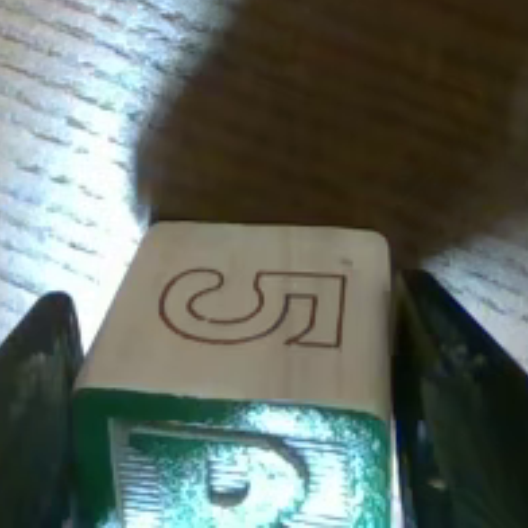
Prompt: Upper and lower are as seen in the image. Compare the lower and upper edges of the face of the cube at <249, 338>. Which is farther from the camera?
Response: upper

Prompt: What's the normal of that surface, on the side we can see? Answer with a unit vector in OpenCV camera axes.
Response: x=0.00, y=-0.82, z=-0.58

